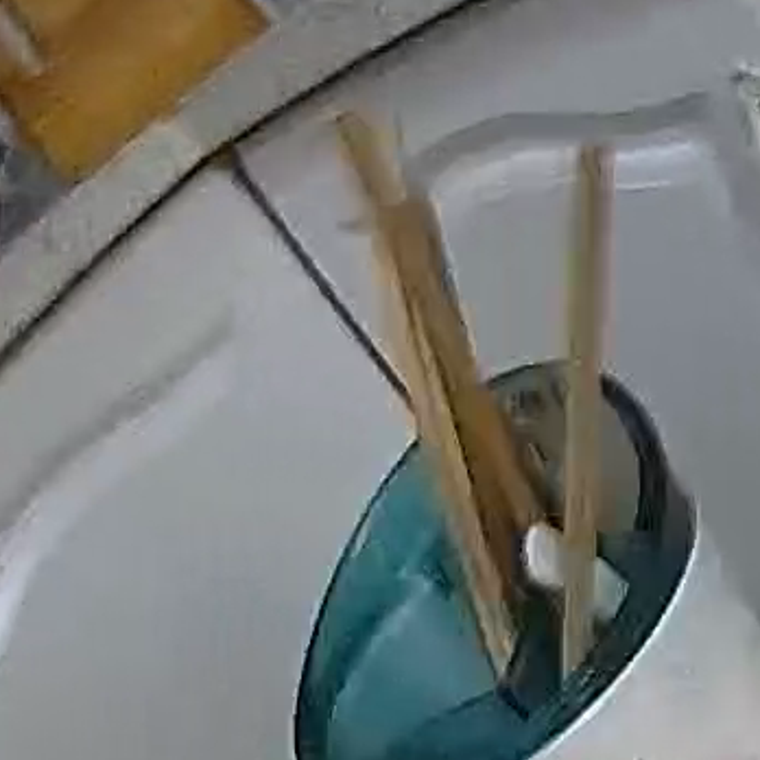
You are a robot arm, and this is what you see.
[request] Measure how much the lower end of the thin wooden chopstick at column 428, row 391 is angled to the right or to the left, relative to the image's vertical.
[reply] Right by 15 deg
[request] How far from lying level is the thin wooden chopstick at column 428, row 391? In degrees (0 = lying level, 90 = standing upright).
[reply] 64 deg
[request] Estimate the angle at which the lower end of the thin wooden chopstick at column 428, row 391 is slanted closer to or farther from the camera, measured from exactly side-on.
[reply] Farther by 2 deg
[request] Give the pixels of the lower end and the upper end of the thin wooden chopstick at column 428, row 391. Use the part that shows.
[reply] column 513, row 671 and column 359, row 108
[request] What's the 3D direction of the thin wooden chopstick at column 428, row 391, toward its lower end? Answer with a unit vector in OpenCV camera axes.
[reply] (0.29, 0.96, 0.01)
